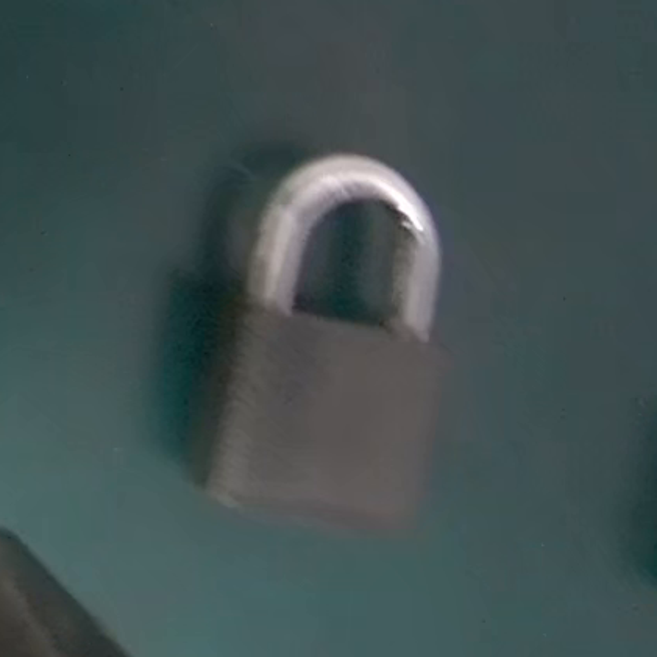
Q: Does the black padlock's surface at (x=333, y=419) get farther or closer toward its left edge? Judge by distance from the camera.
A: Closer
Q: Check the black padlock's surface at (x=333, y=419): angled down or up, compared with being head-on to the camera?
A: Down
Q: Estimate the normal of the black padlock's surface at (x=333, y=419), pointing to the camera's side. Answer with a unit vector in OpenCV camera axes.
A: x=0.58, y=0.25, z=-0.78
